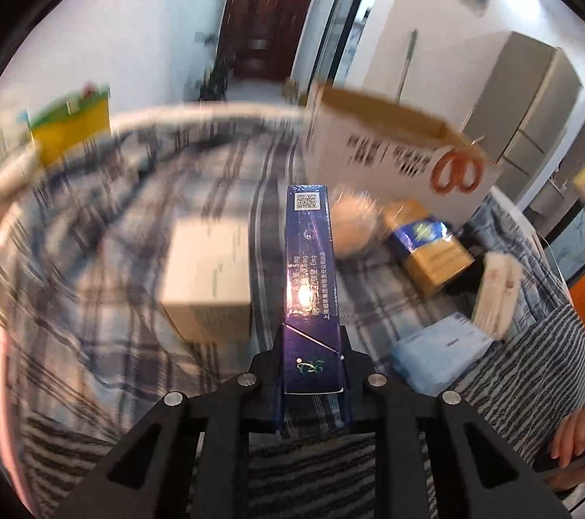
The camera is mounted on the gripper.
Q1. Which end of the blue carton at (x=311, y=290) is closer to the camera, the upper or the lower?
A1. Lower.

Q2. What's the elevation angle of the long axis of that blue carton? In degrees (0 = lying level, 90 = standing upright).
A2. 12°.

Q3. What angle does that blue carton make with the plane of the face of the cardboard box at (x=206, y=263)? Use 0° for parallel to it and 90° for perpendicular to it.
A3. 10°.

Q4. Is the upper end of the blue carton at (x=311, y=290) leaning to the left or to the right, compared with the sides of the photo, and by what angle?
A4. 2° left.

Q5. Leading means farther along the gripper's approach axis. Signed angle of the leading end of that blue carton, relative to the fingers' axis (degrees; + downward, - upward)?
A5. -50

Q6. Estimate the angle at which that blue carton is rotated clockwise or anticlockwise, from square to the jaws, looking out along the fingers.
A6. 3° anticlockwise.

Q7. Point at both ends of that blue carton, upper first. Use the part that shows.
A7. (x=307, y=185) and (x=315, y=394)

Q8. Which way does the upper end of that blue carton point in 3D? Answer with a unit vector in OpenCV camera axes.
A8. [0.00, -0.89, 0.45]

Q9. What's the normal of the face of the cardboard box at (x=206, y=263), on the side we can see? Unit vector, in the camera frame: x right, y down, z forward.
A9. [0.19, -0.60, -0.78]

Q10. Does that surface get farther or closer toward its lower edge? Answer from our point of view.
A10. Closer.

